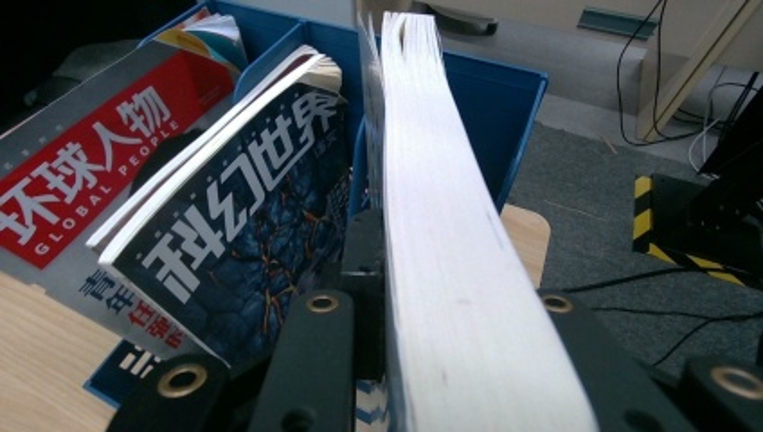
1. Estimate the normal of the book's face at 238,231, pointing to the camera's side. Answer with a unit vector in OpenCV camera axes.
[0.91, 0.24, -0.35]
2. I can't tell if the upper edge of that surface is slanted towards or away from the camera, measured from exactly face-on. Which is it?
Towards.
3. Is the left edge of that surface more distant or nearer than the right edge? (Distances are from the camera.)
Nearer.
